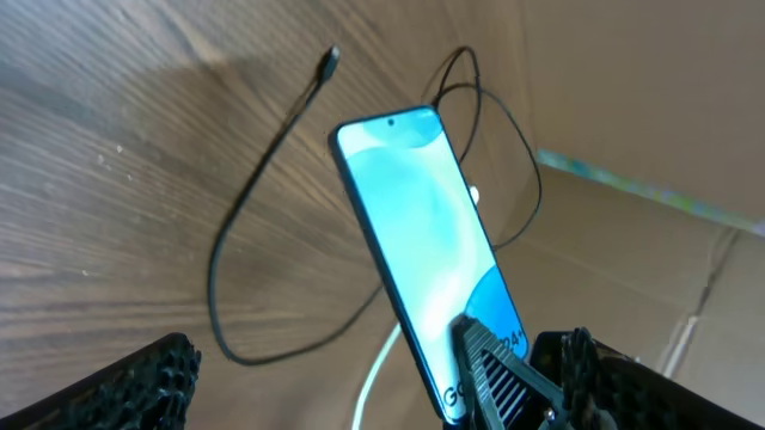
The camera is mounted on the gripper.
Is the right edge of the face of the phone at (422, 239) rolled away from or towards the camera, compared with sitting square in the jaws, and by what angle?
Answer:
away by 31 degrees
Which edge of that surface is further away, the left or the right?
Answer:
right
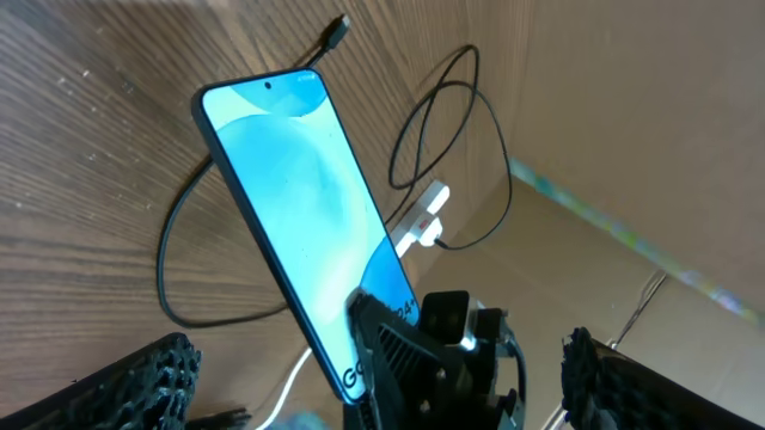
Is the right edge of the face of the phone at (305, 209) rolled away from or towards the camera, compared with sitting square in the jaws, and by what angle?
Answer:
away by 47 degrees
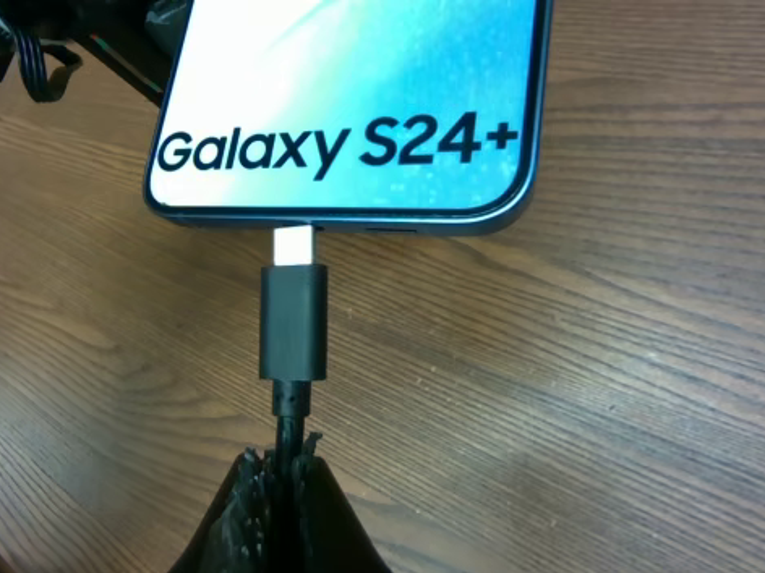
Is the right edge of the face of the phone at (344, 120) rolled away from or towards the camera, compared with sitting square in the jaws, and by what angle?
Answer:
towards by 22 degrees
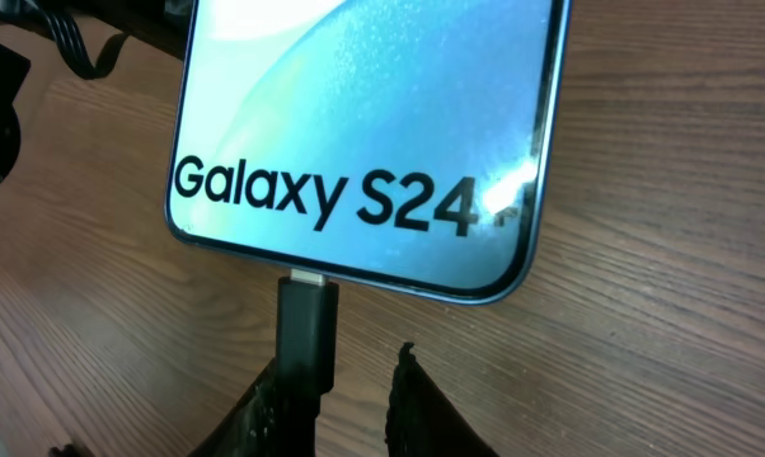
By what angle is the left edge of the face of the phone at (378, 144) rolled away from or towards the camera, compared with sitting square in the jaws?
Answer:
away by 23 degrees
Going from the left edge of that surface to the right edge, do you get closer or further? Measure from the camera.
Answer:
closer
